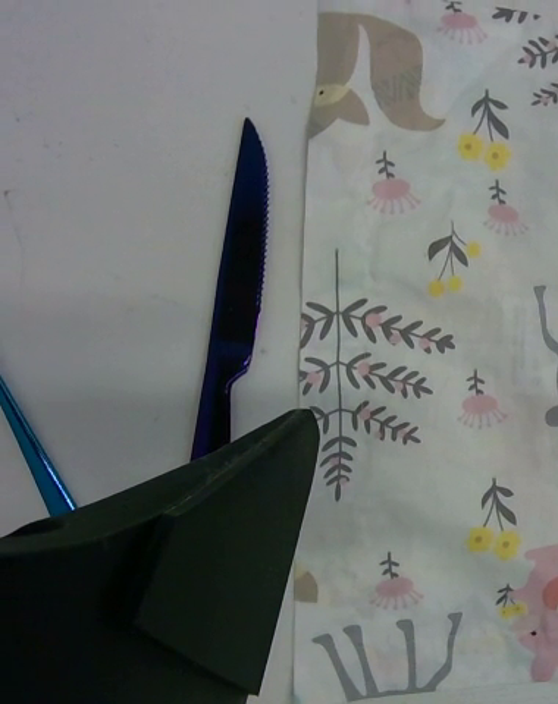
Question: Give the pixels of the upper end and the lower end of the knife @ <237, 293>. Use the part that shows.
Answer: <263, 123> and <213, 459>

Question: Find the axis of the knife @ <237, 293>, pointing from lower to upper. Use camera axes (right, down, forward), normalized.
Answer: (0.14, -0.99, -0.01)

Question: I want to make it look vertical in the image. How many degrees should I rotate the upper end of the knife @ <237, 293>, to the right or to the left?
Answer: Turn it left by 9 deg.

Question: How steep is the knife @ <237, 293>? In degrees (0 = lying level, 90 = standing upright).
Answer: 0 deg.

